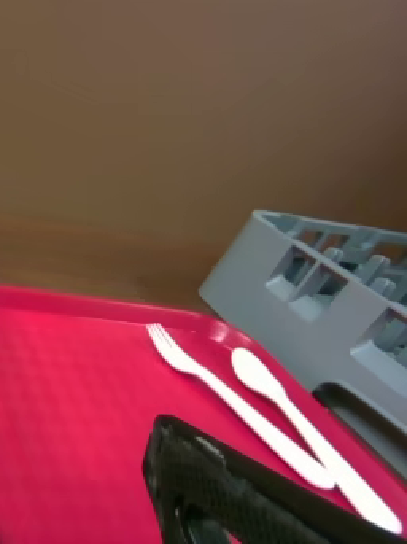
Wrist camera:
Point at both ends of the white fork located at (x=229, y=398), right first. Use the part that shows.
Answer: (x=333, y=487) and (x=146, y=327)
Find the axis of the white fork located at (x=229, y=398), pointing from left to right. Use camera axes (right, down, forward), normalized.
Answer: (0.68, 0.51, -0.53)
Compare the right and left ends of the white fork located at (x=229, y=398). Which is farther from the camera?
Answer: left
